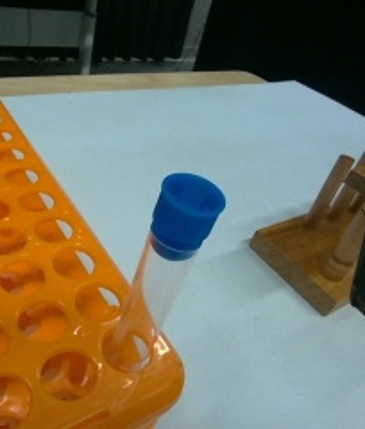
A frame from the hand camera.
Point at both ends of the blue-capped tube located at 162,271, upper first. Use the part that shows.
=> 200,176 and 122,370
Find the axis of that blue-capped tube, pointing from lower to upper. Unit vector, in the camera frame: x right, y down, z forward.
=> x=0.29, y=-0.74, z=-0.61
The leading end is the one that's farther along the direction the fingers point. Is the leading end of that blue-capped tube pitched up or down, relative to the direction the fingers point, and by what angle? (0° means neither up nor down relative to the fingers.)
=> 66 degrees down
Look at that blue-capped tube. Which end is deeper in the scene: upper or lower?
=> Lower
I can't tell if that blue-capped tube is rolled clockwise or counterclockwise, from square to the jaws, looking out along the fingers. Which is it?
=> Clockwise
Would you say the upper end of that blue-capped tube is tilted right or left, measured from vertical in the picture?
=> Right
